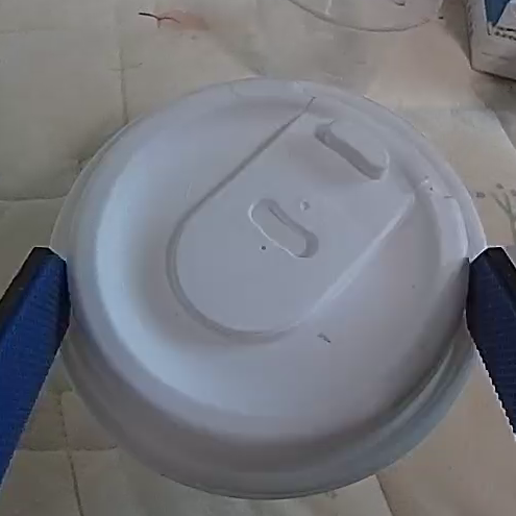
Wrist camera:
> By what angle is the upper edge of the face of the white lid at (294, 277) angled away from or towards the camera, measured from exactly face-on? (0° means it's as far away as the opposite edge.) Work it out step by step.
Normal (right, down, forward): x=0.02, y=-0.32, z=-0.95
Result: away by 17 degrees
